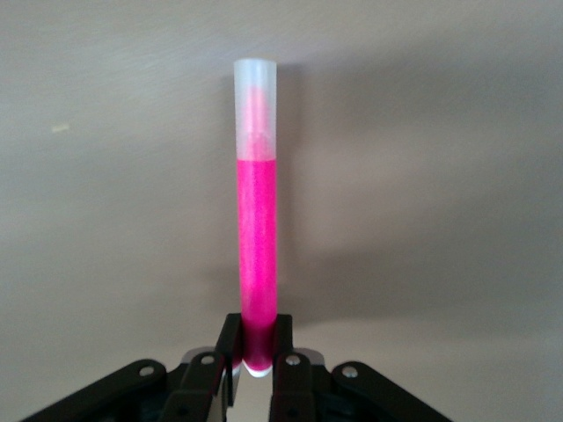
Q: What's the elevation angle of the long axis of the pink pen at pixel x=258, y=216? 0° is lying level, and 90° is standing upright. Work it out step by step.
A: Ends: upper x=257, y=59; lower x=258, y=376
Axis, lower to upper (right, down, forward): [0.01, -0.97, -0.23]
Up: [-0.10, 0.36, -0.93]
Result: 8°
